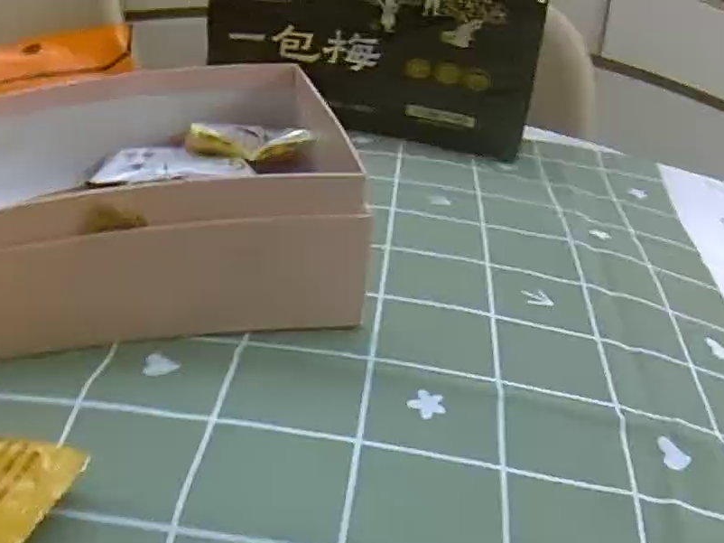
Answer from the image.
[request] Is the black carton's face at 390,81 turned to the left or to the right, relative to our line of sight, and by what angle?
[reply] To the left by 10 deg.
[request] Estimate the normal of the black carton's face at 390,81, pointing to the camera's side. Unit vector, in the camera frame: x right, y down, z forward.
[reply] x=-0.23, y=0.26, z=-0.94
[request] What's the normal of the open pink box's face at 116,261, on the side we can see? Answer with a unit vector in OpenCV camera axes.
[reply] x=0.21, y=0.45, z=-0.87
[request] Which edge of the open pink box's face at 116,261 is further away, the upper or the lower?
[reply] The lower edge.
